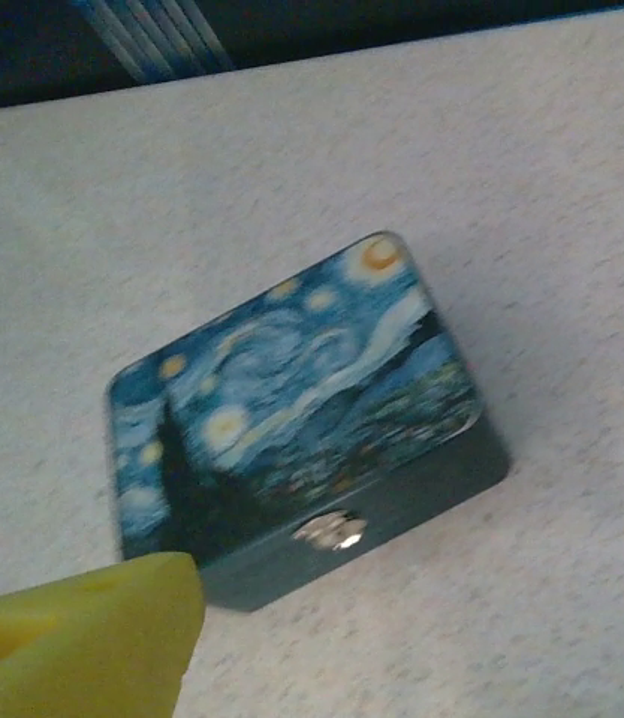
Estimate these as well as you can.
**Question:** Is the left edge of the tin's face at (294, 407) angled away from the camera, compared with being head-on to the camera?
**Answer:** Yes

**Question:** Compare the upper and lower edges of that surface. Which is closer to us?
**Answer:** Lower

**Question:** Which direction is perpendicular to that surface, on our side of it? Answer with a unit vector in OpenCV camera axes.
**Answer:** [-0.48, -0.47, -0.74]

